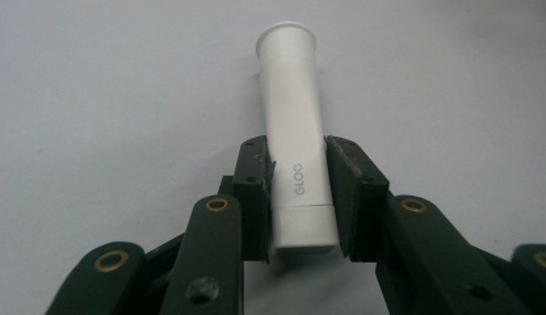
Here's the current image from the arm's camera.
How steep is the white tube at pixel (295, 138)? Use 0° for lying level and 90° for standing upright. 9 deg.
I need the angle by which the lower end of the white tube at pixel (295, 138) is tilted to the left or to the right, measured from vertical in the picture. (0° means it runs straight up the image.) Right by 6 deg.
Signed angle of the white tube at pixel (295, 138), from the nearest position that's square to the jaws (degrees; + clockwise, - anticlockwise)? -5
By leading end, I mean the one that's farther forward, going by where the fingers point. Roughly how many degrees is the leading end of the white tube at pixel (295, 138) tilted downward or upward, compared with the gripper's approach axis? Up by 53 deg.
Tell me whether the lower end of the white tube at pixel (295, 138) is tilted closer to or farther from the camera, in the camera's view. Closer.
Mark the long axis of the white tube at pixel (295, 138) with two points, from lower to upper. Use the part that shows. (308, 250) and (282, 22)
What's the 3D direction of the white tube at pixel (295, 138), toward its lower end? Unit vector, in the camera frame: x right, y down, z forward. [0.08, 0.94, -0.33]
